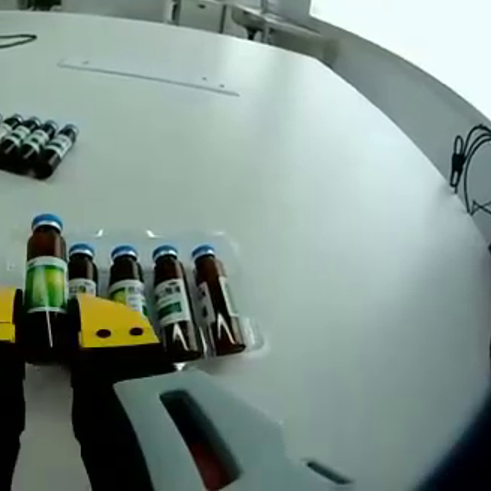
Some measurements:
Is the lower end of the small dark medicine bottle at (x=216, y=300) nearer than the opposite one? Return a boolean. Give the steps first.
Ends: lower (x=229, y=355); upper (x=200, y=246)
Axis, upper to lower (right, down, forward): x=0.37, y=0.79, z=-0.49
Result: True
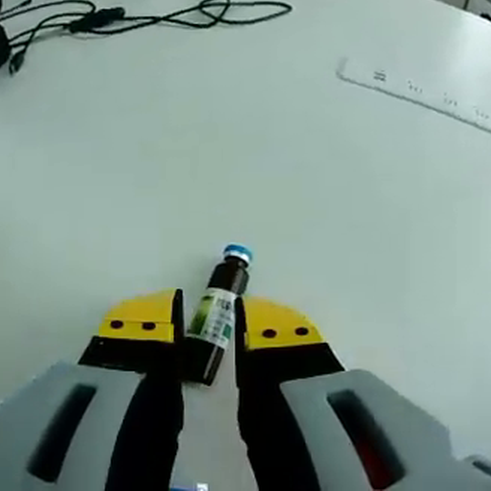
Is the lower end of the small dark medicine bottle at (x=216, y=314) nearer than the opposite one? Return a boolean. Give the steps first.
Ends: lower (x=192, y=381); upper (x=239, y=245)
Axis, upper to lower (right, down, forward): x=-0.24, y=0.84, z=-0.49
Result: True
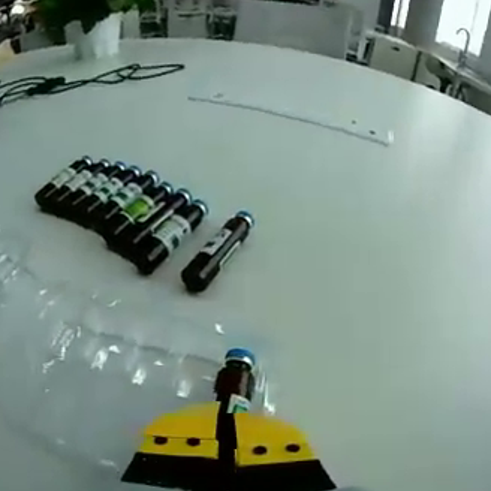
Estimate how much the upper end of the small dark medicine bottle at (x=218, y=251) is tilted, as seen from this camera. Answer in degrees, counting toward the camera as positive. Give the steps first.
Ends: upper (x=250, y=214); lower (x=186, y=288)
Axis, lower to upper (right, down, forward): x=0.50, y=-0.62, z=0.61
Result: -34
